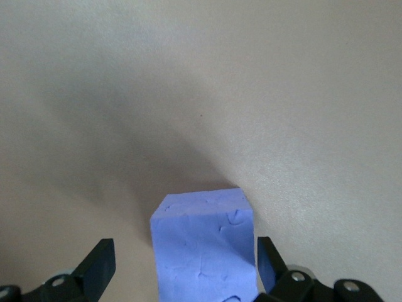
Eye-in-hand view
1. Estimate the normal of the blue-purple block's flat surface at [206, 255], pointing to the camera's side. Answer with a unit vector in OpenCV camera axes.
[-0.04, 0.06, -1.00]
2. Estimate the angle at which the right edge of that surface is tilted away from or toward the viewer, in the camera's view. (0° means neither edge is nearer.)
Toward the viewer by 1°
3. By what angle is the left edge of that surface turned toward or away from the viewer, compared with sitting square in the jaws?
Away from the viewer by 2°
